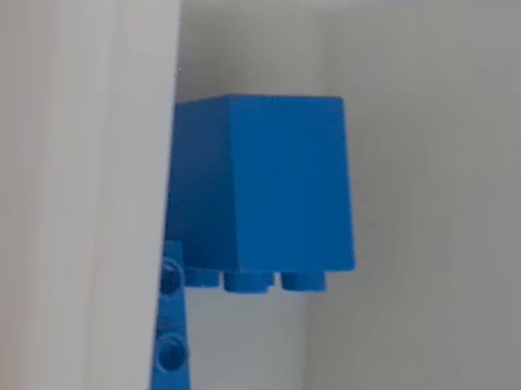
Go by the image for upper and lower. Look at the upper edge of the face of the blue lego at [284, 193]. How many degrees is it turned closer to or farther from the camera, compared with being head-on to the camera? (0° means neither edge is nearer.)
2° farther from the camera
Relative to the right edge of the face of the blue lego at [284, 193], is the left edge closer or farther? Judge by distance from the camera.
closer
